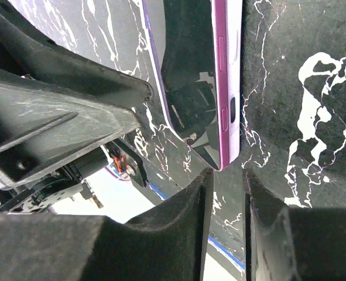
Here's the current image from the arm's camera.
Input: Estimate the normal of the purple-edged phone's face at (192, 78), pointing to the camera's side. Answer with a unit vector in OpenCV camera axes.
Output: (-0.81, 0.45, -0.37)
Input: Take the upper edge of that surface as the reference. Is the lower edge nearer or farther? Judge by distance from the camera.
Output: farther
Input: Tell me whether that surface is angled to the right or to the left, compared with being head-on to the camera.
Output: left
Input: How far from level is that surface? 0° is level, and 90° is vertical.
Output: 5 deg
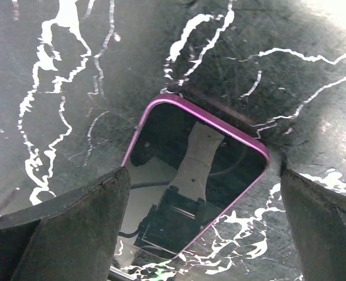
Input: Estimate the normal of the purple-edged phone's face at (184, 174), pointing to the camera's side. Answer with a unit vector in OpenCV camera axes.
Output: (-0.28, 0.61, -0.74)
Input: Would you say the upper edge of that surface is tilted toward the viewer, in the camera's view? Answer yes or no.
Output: yes
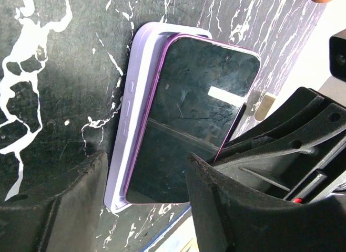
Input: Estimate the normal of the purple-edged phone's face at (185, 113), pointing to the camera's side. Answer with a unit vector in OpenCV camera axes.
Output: (0.32, 0.55, -0.77)
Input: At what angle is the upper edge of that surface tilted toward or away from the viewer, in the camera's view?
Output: toward by 33 deg
